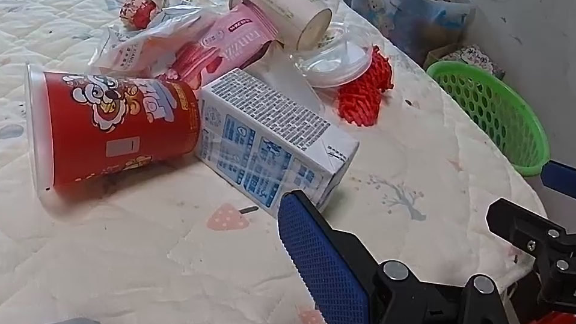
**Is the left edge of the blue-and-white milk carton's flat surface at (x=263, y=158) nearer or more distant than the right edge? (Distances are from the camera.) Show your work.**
Normal (right, down, forward): (-0.52, 0.49, -0.70)
Result: more distant

